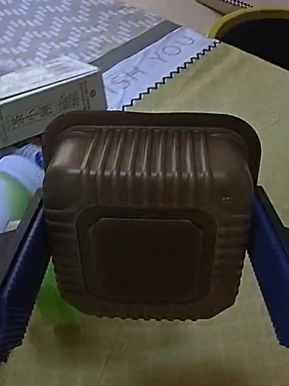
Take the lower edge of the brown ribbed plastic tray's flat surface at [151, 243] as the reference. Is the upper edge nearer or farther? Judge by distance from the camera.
nearer

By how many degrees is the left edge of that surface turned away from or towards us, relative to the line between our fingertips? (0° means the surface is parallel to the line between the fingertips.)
away from us by 6 degrees

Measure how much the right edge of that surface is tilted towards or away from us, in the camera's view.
towards us by 5 degrees

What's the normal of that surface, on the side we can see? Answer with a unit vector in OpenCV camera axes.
x=-0.09, y=0.41, z=-0.91

